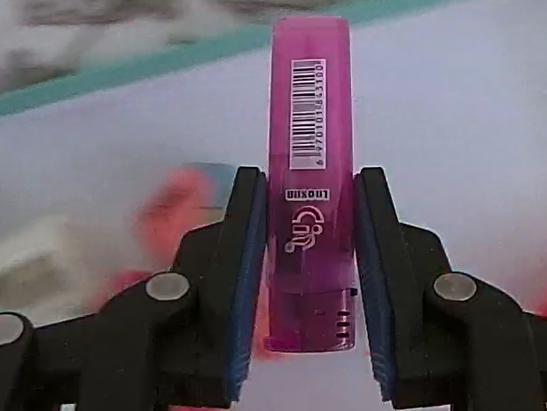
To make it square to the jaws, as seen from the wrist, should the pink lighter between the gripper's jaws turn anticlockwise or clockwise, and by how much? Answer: Turn it clockwise by 1°
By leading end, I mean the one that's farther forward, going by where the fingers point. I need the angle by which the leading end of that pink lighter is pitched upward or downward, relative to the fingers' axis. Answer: Up by 54°
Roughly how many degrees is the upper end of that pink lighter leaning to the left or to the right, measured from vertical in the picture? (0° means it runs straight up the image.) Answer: Left by 1°
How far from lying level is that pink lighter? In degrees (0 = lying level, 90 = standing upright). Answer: 3°
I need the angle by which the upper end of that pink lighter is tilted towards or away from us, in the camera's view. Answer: Away by 6°
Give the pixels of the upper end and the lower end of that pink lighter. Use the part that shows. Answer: (308, 17) and (312, 352)
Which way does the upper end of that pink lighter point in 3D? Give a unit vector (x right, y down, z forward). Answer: x=0.00, y=-1.00, z=0.06
